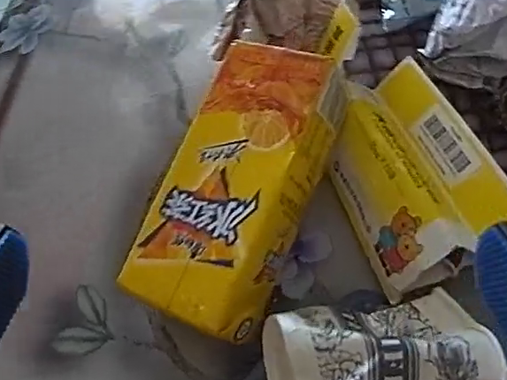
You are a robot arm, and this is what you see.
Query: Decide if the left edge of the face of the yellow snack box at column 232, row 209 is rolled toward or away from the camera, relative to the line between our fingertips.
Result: away
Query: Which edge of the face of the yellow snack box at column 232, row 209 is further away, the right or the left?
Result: left
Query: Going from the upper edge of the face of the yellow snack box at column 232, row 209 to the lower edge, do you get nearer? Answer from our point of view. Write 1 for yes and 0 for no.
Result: 1
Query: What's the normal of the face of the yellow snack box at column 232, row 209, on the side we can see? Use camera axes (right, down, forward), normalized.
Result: x=-0.35, y=-0.34, z=-0.87
